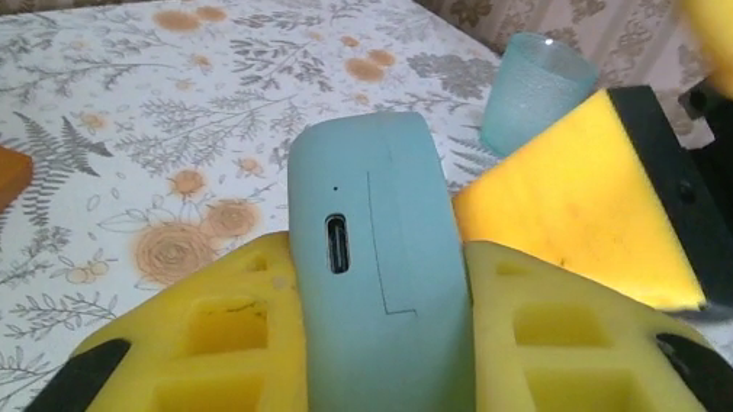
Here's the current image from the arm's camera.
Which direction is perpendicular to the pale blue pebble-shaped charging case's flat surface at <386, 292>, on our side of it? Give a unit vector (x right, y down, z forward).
(-0.03, -0.39, -0.92)
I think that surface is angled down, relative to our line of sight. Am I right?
No.
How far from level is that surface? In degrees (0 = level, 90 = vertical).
31 degrees.
